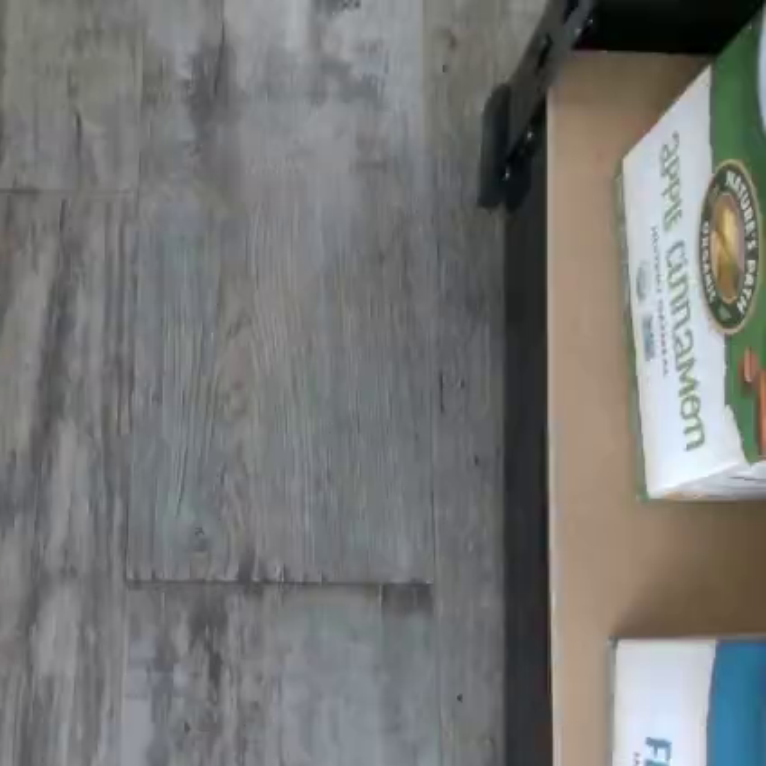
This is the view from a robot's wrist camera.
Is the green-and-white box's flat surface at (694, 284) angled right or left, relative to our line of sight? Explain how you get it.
Normal (right, down, forward): x=-0.99, y=0.01, z=-0.16
Result: left

